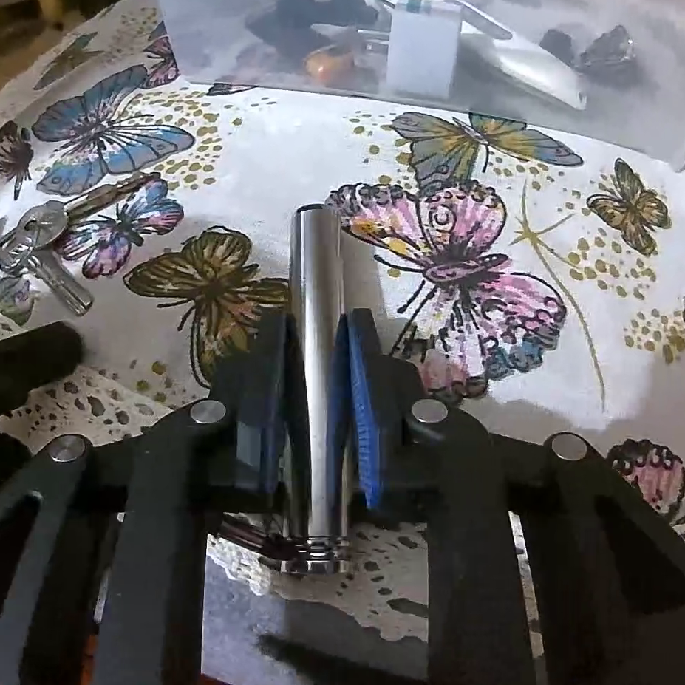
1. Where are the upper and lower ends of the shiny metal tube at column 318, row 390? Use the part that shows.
column 319, row 205 and column 316, row 573
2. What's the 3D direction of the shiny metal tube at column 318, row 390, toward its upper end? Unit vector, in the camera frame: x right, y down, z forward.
(-0.02, -0.94, 0.33)
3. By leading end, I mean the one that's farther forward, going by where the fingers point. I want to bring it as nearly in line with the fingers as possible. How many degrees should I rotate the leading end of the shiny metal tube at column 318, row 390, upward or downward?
turn it 40 degrees down
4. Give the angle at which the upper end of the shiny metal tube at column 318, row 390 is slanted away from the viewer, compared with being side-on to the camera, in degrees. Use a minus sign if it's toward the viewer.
16
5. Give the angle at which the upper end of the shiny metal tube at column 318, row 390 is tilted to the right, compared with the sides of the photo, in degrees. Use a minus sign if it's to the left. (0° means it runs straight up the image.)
0
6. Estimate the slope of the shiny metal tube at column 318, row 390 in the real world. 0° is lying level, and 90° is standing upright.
5 degrees
